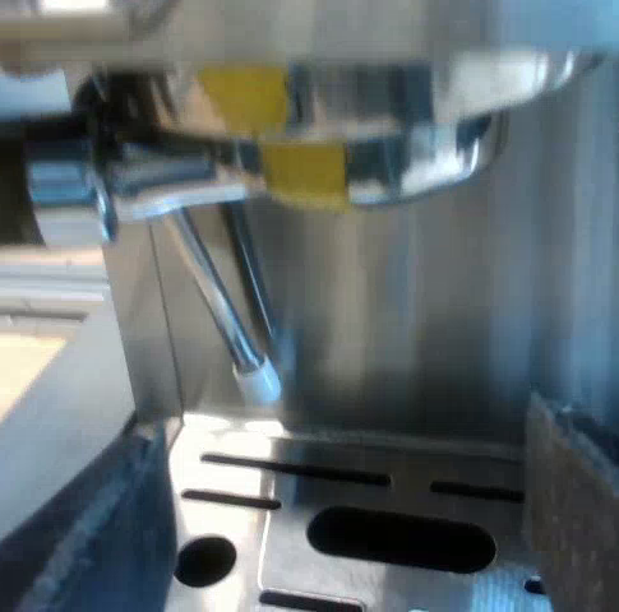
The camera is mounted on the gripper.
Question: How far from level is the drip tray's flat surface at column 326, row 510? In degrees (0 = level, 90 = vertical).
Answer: 2°

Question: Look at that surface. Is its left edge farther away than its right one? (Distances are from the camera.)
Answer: yes

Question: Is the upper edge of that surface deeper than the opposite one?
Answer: yes

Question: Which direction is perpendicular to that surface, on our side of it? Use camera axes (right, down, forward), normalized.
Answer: (-0.12, -0.83, -0.55)

